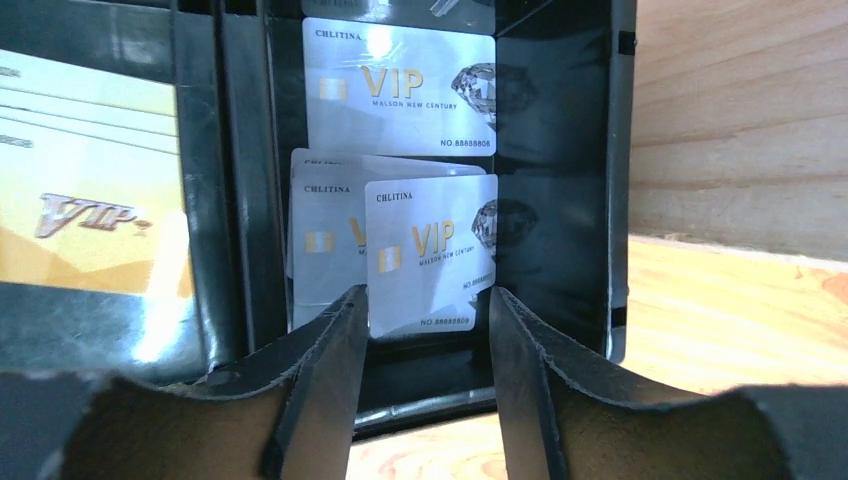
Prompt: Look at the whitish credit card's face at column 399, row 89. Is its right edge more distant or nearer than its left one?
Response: More distant.

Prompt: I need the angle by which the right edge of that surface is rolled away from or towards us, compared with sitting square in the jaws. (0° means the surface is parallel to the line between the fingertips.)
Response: 18 degrees away.

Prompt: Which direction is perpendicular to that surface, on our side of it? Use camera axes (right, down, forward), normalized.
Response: (0.30, 0.12, -0.95)

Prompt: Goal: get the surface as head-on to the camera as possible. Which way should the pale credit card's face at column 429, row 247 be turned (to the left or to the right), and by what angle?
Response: Turn it 26 degrees left.

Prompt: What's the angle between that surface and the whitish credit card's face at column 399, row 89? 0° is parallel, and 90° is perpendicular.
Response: 9 degrees.

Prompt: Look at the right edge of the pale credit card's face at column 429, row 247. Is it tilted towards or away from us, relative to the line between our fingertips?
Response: Away.

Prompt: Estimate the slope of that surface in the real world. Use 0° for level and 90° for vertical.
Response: 8 degrees.

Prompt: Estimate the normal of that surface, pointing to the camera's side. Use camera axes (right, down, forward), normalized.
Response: (0.43, 0.05, -0.90)

